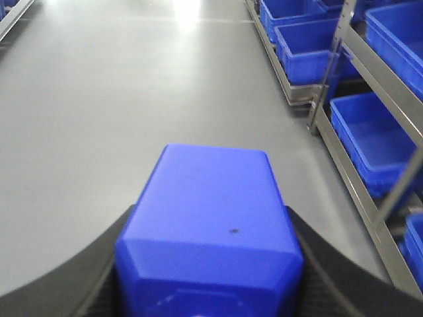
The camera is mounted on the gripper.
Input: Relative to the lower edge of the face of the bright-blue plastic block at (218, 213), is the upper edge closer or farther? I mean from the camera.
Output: Farther.
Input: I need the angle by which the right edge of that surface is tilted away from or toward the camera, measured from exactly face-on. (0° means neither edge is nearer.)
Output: 6° away.
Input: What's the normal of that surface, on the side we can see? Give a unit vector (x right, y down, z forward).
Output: (0.06, -0.87, -0.49)
